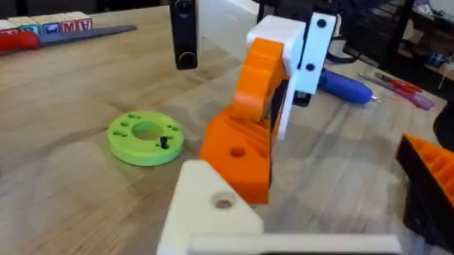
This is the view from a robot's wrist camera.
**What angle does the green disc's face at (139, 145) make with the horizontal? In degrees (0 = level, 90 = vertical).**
0 degrees

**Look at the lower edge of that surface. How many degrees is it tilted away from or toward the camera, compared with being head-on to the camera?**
Toward by 47 degrees

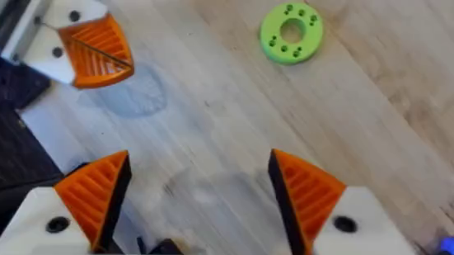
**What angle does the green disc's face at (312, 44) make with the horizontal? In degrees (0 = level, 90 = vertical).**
0 degrees

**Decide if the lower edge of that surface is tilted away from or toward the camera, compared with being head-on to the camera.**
Toward

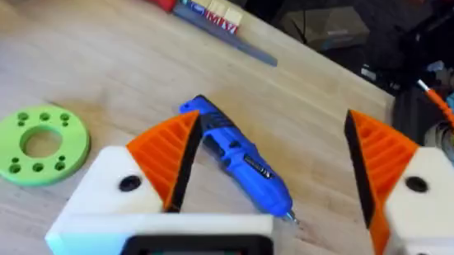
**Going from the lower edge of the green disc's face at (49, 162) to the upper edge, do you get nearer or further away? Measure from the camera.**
Further away

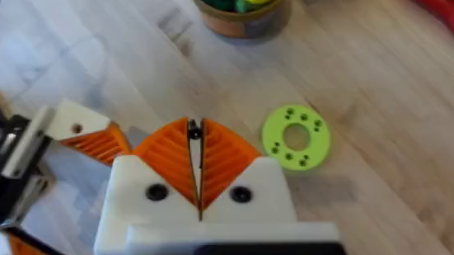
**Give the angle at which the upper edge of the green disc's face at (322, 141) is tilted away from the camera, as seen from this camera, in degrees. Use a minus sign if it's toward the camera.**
6

